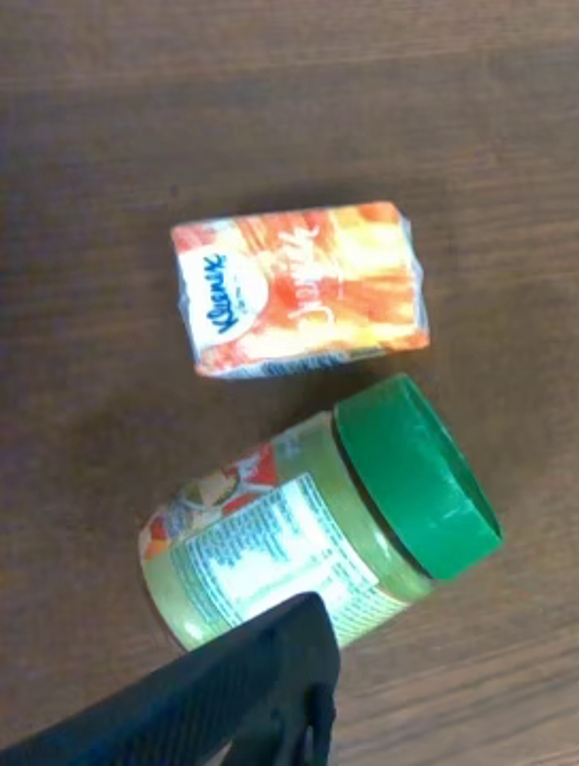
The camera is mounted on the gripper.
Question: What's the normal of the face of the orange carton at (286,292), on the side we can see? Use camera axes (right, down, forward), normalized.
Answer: (-0.35, -0.07, -0.93)

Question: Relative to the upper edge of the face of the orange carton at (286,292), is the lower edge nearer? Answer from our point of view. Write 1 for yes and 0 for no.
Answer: 1

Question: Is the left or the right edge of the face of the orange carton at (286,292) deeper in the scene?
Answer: the left edge

